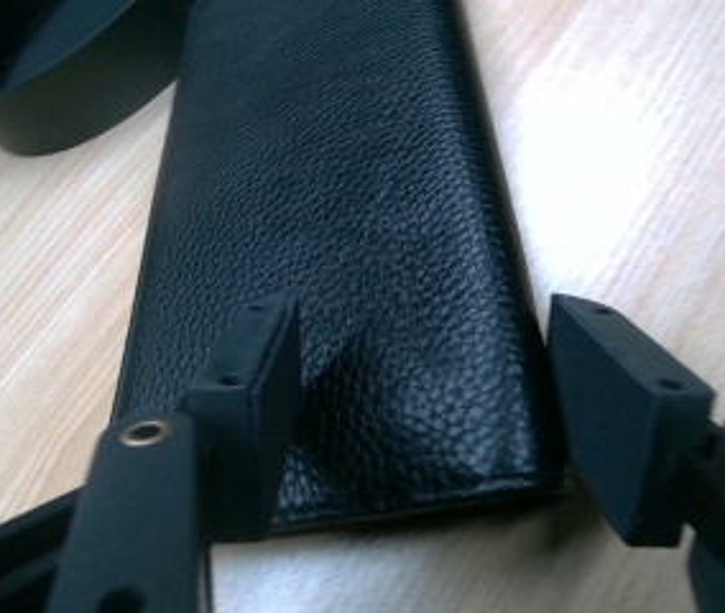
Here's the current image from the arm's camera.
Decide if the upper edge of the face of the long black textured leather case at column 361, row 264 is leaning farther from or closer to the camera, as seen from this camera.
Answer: farther from the camera
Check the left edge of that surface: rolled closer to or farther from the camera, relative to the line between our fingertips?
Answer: farther from the camera
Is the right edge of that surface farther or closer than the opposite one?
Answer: closer
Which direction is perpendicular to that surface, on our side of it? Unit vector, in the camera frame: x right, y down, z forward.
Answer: (-0.36, -0.42, -0.83)
